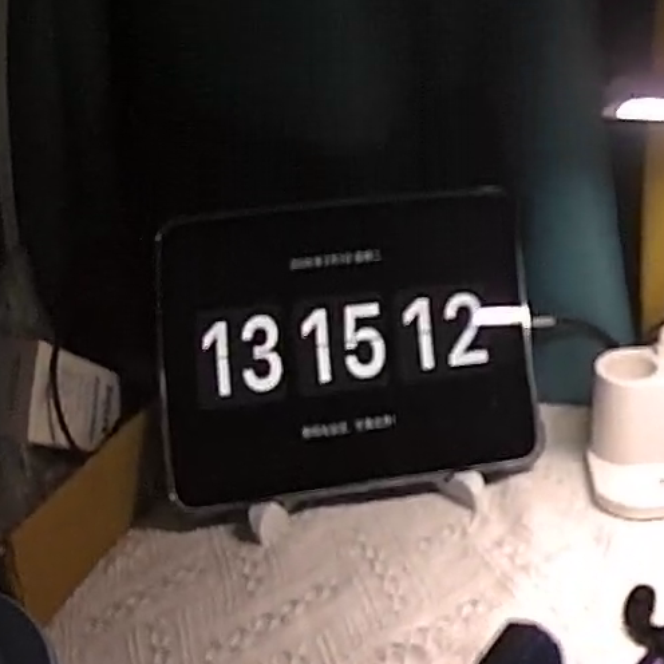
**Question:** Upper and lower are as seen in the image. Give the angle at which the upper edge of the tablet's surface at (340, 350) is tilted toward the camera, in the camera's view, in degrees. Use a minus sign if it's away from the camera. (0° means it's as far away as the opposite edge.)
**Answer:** -8

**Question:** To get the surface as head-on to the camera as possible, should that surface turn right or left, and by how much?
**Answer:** Turn it 3 degrees right

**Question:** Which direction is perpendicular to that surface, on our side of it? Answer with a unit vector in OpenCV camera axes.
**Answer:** x=-0.06, y=-0.16, z=-0.99

